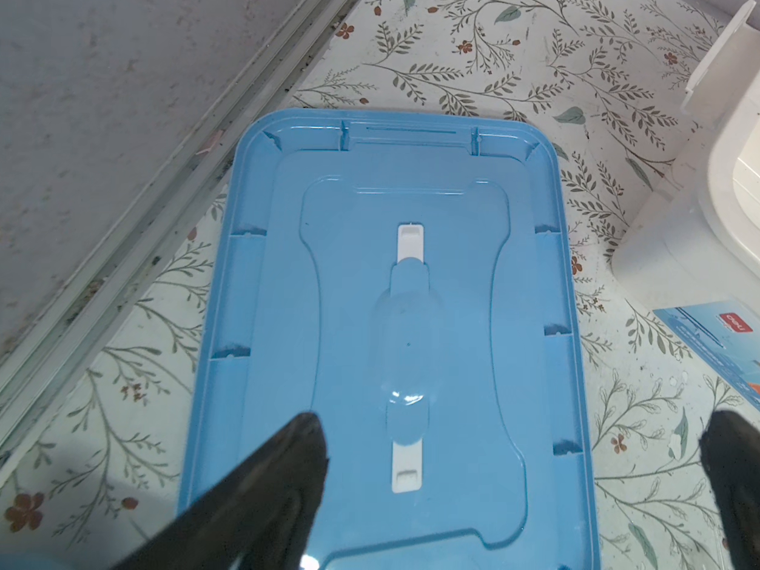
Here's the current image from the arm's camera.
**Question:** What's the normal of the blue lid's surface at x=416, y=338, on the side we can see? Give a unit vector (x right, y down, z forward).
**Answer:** (-0.09, -0.17, -0.98)

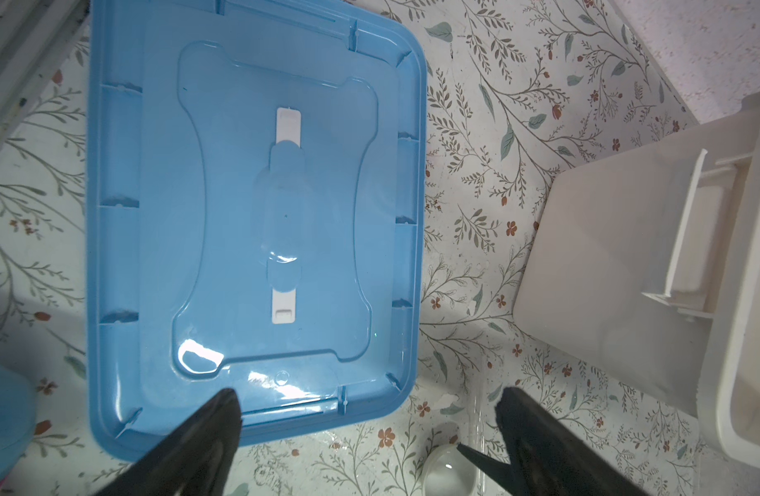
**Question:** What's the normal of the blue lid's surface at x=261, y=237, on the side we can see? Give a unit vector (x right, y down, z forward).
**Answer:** (0.36, 0.04, -0.93)

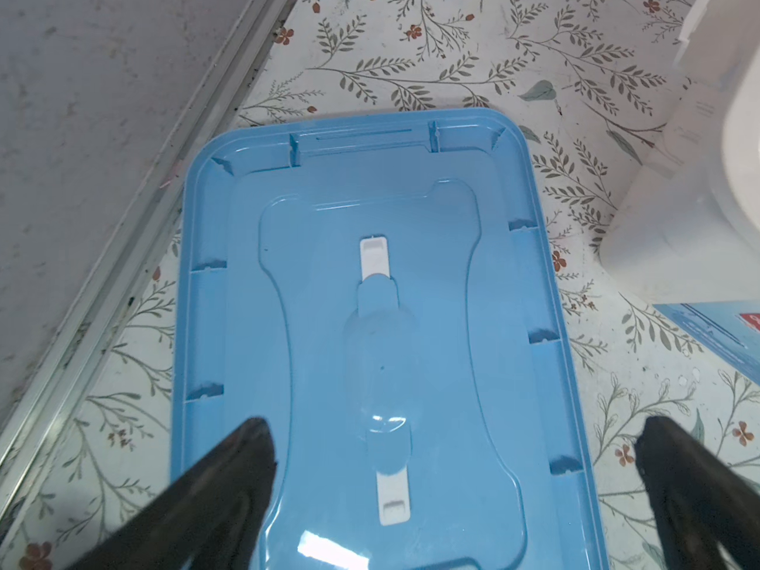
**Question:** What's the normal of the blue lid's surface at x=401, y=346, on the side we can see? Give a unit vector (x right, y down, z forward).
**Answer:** (-0.12, -0.13, -0.98)

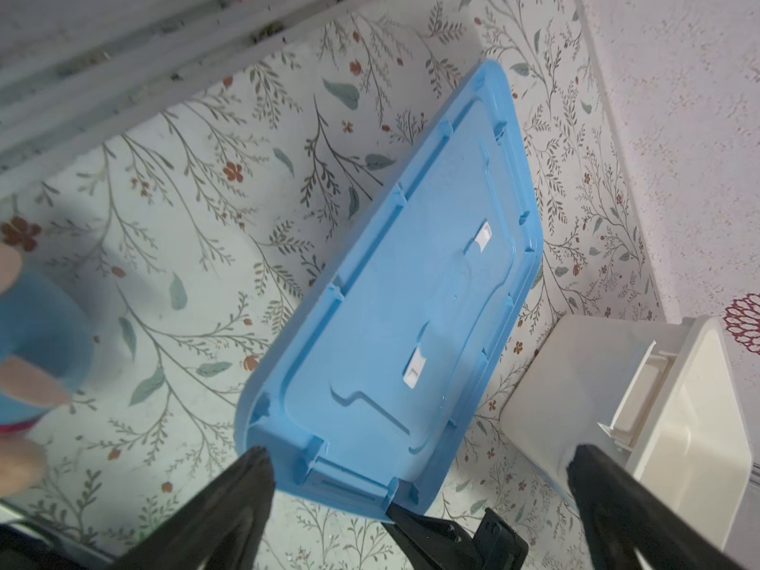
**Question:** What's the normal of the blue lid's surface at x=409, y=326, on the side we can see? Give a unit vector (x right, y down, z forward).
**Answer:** (0.65, 0.23, -0.73)

